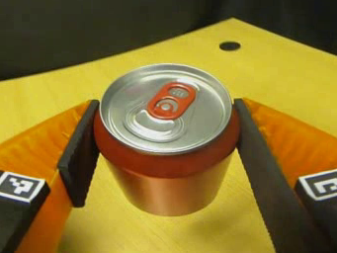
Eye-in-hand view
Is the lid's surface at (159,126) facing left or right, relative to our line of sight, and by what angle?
7 deg left
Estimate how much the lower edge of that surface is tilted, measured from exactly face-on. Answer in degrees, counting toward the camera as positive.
22
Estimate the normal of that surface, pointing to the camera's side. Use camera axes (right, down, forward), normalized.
x=-0.08, y=-0.37, z=-0.93
